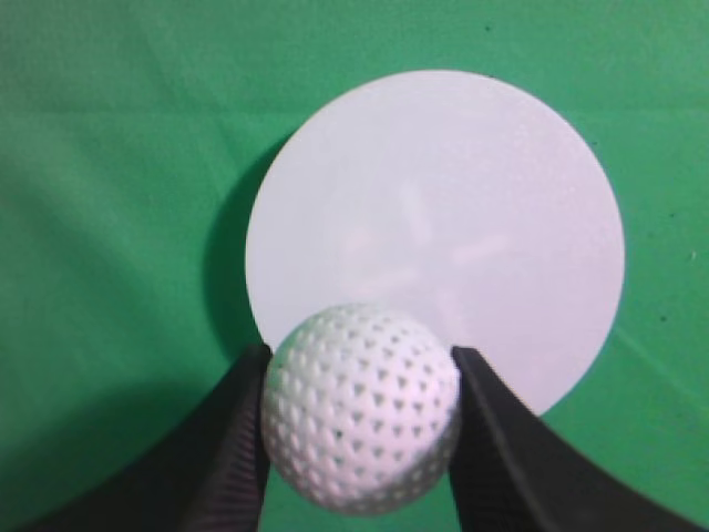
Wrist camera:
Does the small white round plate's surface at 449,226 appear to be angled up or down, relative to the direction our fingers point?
up
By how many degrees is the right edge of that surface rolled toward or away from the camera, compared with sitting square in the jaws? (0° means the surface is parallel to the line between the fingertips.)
3 degrees toward the camera
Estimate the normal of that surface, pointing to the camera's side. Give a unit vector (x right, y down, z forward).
x=-0.06, y=0.12, z=-0.99
